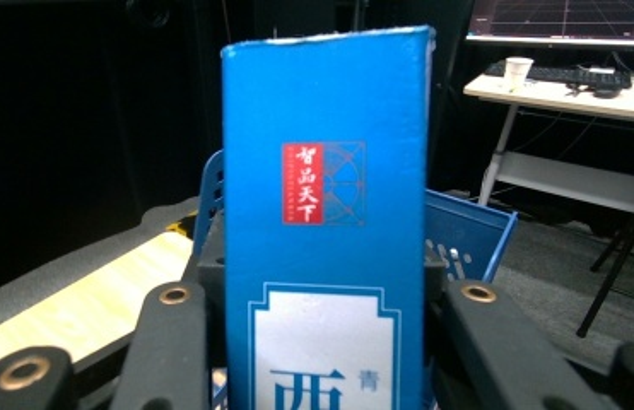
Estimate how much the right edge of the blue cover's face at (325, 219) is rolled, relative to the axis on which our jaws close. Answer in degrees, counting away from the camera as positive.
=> -10
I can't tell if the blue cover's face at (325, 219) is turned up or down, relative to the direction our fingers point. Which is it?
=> Up
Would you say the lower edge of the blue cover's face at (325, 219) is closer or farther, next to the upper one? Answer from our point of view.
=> Farther
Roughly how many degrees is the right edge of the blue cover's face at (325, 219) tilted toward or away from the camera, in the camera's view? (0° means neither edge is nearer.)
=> Toward by 2 degrees
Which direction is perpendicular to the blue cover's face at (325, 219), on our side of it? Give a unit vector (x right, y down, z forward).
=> x=-0.06, y=0.13, z=-0.99
